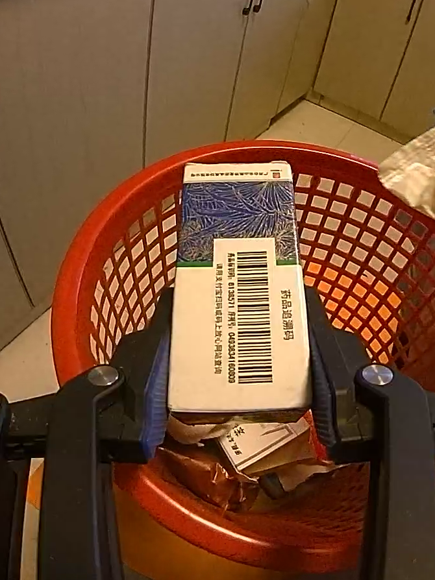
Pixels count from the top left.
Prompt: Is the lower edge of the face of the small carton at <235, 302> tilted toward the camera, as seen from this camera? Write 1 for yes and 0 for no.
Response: 1

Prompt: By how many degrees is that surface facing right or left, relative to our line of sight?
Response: left by 2 degrees

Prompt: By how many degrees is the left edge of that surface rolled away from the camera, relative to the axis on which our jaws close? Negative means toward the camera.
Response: 2

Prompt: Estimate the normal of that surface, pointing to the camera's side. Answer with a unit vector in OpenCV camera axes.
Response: [-0.07, -0.39, -0.92]

